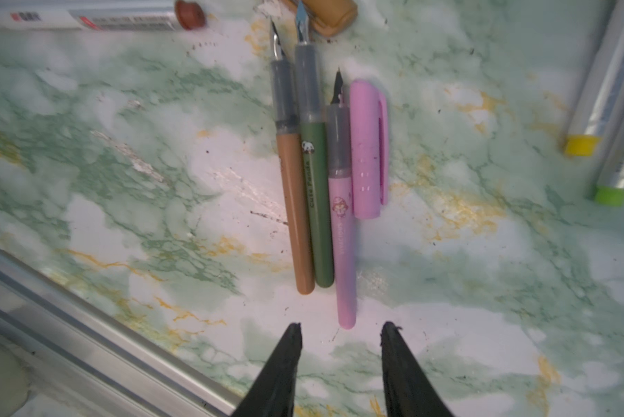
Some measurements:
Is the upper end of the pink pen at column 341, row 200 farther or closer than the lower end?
Closer.
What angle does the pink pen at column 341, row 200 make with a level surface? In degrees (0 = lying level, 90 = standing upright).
1 deg.
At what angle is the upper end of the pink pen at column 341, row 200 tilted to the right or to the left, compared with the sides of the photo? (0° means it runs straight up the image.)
3 deg left.
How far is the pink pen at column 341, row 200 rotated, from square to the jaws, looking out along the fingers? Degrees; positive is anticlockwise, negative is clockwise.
3
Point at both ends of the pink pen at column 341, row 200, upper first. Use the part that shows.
column 334, row 70 and column 348, row 328
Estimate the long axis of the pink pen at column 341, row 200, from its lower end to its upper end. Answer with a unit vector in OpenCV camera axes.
(-0.09, -0.96, -0.26)
